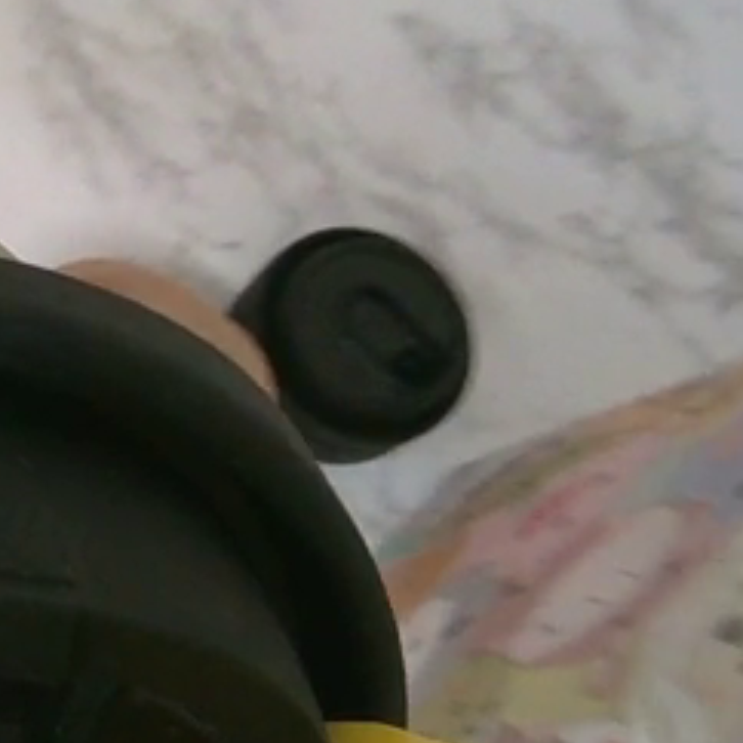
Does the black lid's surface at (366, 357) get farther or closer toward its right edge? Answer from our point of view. Farther.
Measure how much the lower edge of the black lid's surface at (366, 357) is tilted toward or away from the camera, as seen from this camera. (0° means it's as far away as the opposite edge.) 20 degrees toward.
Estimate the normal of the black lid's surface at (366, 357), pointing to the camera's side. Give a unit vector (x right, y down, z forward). [0.40, -0.30, -0.87]
